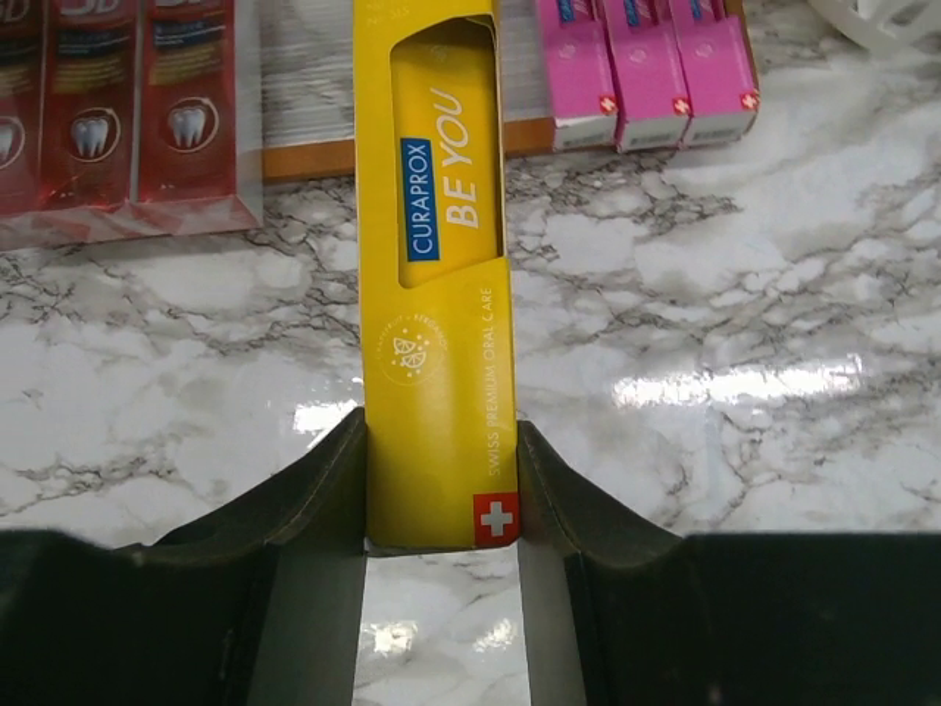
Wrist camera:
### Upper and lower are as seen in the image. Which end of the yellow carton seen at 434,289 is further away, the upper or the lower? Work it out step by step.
Ends: upper 421,0; lower 446,549
Axis, lower to upper (right, down, forward): [-0.06, -0.98, 0.21]
Result: The upper end

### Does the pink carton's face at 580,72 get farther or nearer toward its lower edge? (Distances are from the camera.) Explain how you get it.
Normal (right, down, forward): [-0.05, -0.21, -0.98]
Result: Nearer

